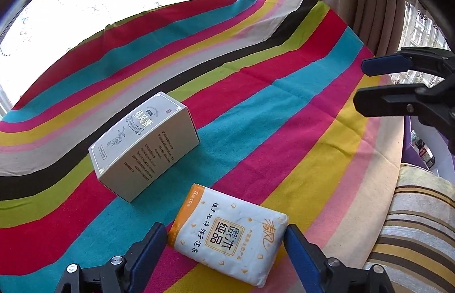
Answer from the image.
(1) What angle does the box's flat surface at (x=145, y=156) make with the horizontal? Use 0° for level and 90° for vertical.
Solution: 87 degrees
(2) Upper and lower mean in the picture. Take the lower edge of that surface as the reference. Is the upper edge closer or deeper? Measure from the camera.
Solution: Closer
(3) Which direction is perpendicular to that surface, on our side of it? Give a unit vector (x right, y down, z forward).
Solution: x=0.69, y=0.49, z=-0.52
